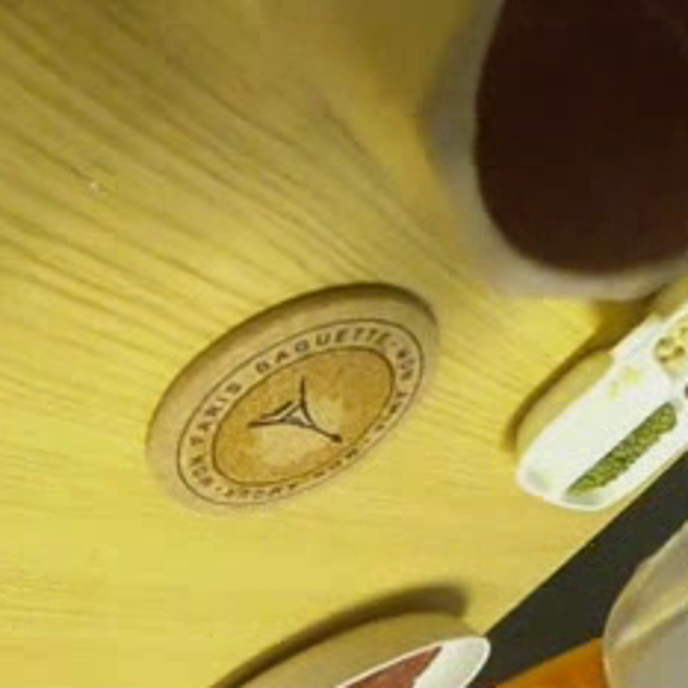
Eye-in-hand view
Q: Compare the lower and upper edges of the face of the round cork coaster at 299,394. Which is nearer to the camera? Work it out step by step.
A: Normal (right, down, forward): x=0.54, y=0.61, z=-0.58
Result: the upper edge
